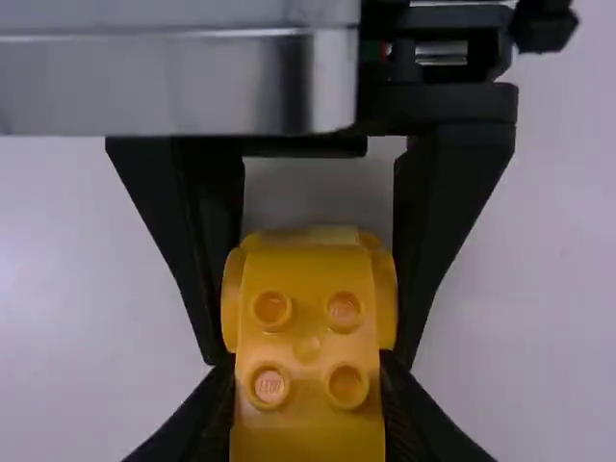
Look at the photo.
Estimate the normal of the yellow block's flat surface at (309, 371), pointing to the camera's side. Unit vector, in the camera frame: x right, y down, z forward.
(-0.01, -0.40, -0.92)

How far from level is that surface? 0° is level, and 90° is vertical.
4 deg

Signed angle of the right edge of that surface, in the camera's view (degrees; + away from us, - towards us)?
0

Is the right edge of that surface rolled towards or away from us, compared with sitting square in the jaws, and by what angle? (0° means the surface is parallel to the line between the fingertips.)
0 deg

